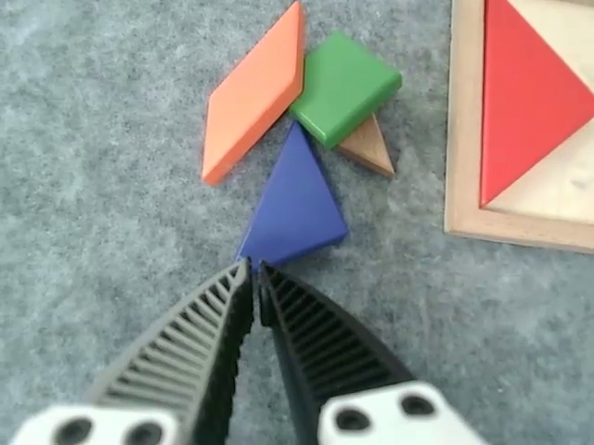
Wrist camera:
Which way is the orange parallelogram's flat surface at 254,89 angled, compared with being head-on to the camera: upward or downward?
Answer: up
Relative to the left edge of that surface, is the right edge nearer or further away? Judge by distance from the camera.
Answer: nearer
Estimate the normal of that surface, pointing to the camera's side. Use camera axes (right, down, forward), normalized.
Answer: x=-0.38, y=-0.30, z=-0.88
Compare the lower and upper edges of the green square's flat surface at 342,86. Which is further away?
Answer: upper
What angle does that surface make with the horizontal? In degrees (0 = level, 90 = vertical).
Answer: 23°
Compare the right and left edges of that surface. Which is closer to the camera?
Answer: right
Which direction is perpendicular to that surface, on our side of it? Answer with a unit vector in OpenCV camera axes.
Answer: x=-0.29, y=-0.32, z=-0.90
